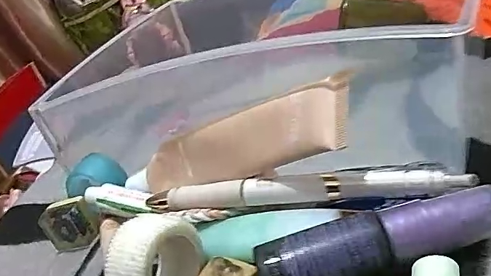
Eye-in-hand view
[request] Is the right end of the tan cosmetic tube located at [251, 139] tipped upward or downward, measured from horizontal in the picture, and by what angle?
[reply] Up by 18°
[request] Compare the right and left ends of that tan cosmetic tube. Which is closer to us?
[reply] Right
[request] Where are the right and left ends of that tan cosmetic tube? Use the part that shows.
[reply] [359, 107] and [146, 179]
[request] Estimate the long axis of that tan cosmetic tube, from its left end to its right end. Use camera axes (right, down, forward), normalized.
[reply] (0.70, -0.22, -0.67)
